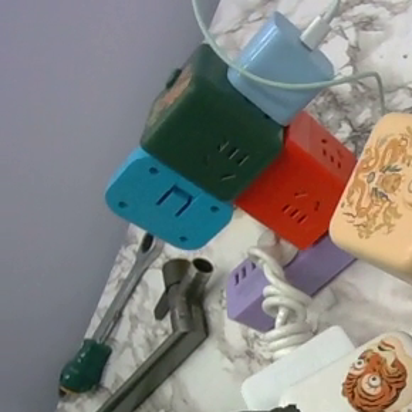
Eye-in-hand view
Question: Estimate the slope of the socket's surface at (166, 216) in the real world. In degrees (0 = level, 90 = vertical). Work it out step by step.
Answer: Normal (right, down, forward): x=-0.12, y=0.60, z=-0.79
Up: x=-0.82, y=-0.37, z=-0.44
Result: 77 deg

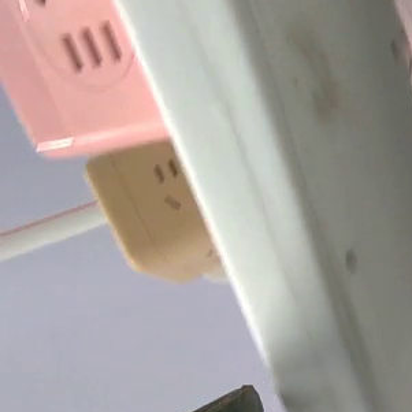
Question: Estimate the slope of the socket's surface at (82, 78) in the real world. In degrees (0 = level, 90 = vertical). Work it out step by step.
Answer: Normal (right, down, forward): x=-0.54, y=0.33, z=-0.77
Up: x=-0.90, y=0.39, z=0.17
Result: 61 deg

